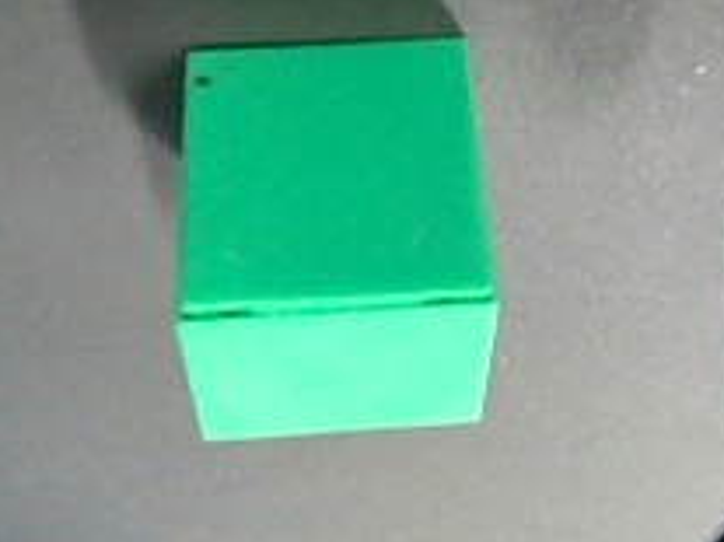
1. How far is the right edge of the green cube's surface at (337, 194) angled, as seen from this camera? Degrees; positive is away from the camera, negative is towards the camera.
-1
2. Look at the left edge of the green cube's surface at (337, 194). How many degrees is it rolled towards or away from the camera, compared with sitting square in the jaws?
towards by 3°
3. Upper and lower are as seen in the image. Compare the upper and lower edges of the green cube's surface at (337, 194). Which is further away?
upper
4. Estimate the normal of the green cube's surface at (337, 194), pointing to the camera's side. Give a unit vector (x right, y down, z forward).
[-0.01, -0.36, -0.93]
